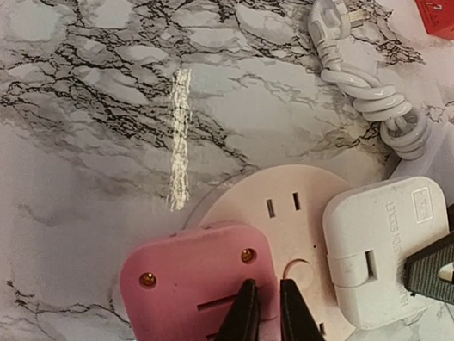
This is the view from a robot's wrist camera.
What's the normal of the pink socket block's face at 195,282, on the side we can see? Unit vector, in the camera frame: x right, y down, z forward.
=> x=0.30, y=-0.04, z=-0.95
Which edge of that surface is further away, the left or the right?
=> right
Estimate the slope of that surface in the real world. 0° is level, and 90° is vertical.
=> 0°
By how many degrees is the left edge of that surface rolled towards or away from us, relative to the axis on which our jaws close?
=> 26° towards
